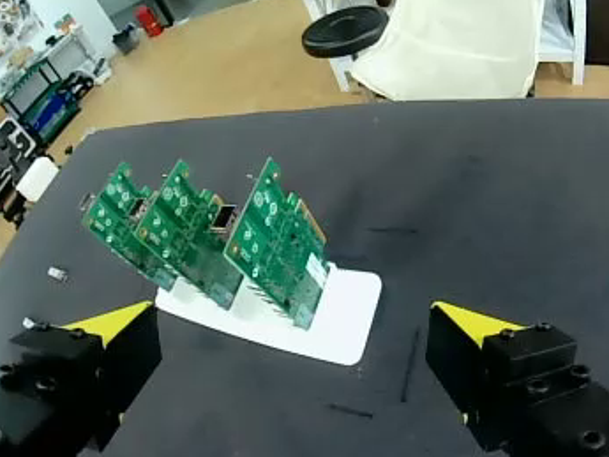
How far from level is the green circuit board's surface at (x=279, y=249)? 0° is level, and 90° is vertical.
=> 88 deg
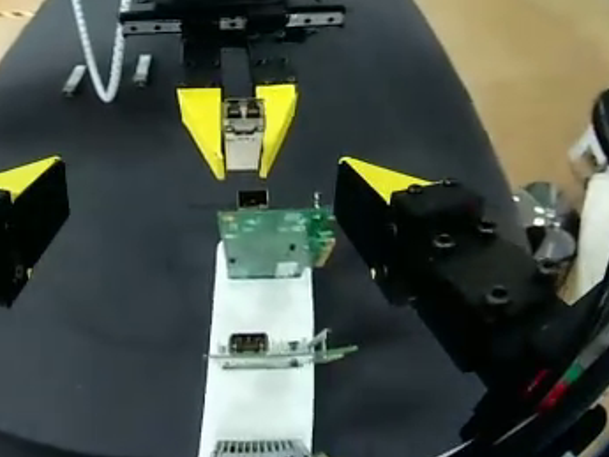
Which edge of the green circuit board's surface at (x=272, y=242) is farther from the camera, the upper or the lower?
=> Lower
